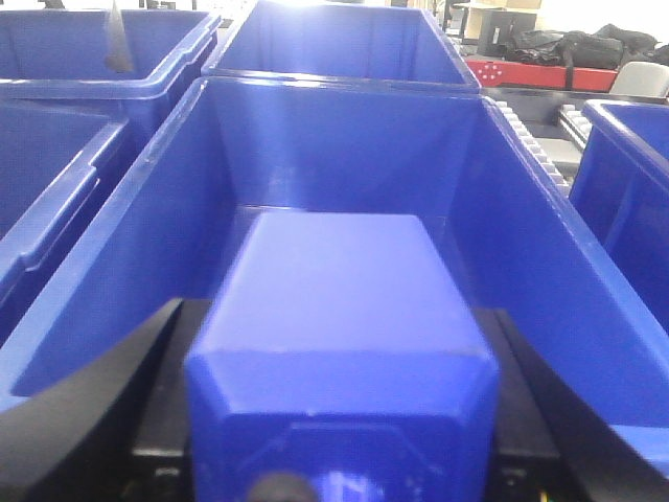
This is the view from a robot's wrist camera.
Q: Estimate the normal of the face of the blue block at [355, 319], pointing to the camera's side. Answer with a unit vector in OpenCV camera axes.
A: [0.02, -0.90, -0.45]
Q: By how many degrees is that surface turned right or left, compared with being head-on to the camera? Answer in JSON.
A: {"direction": "right", "degrees": 4}
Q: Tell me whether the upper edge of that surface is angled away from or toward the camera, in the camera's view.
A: Away
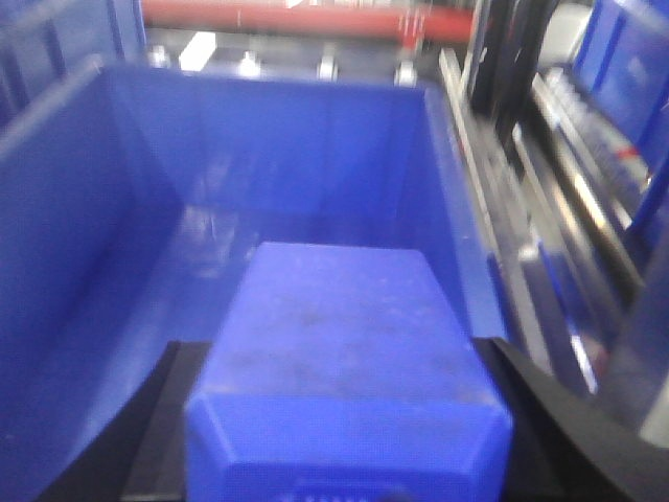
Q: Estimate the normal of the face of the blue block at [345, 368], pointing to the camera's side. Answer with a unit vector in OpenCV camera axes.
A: [0.08, -0.93, -0.37]
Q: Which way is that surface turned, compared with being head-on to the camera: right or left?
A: Right
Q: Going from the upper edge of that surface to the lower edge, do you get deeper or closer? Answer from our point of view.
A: Closer
